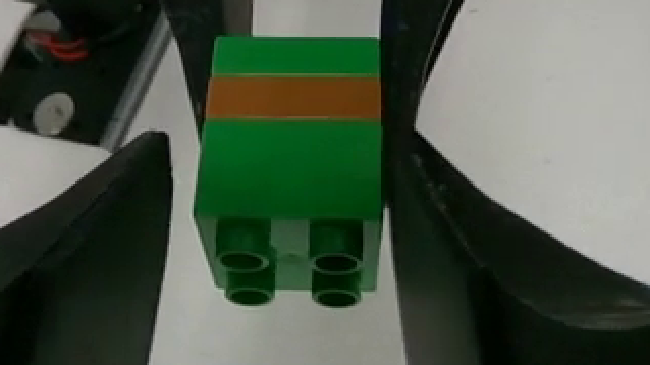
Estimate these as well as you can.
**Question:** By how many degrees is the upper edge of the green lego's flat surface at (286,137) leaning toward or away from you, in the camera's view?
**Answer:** away by 33°

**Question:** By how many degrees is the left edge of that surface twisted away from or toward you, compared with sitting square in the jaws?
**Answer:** away by 1°

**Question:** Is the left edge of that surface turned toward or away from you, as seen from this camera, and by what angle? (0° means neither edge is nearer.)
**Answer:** away by 4°

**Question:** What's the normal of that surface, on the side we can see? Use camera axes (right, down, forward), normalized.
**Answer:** (-0.01, -0.49, -0.87)

